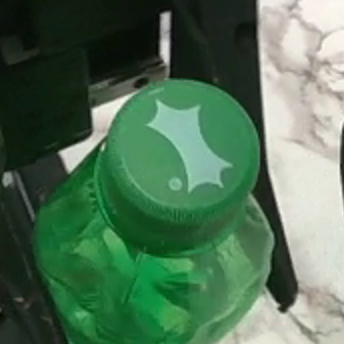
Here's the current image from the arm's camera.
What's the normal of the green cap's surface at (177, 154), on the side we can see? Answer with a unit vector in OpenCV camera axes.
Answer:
(0.08, -0.36, -0.93)
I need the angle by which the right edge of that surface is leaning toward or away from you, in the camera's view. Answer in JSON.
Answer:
{"direction": "away", "degrees": 5}
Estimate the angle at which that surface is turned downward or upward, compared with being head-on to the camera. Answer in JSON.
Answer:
{"direction": "up", "degrees": 22}
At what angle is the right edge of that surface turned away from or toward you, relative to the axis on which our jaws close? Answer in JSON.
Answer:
{"direction": "away", "degrees": 7}
